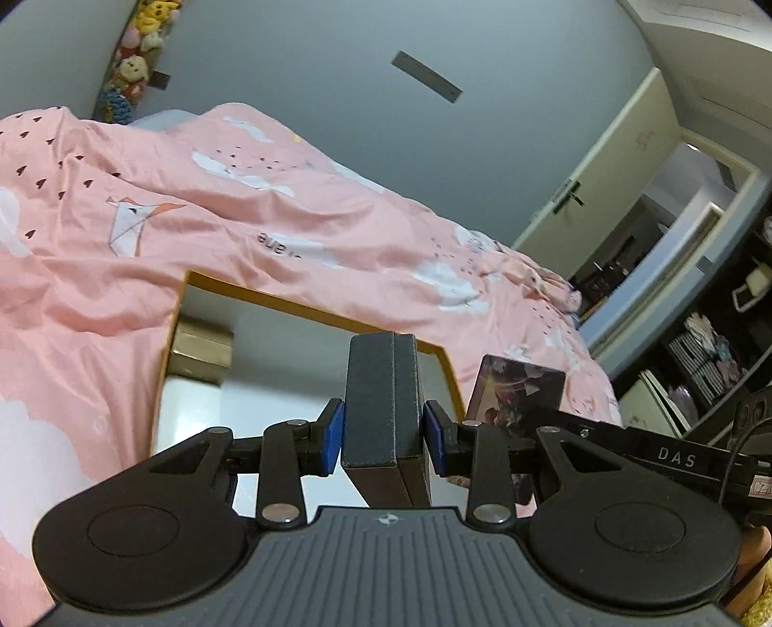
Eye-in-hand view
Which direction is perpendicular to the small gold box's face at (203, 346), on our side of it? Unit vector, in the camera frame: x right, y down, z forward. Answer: [0.60, -0.60, -0.54]
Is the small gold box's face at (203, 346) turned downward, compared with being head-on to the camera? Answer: No.
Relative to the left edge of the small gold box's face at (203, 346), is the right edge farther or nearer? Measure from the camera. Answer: Farther.
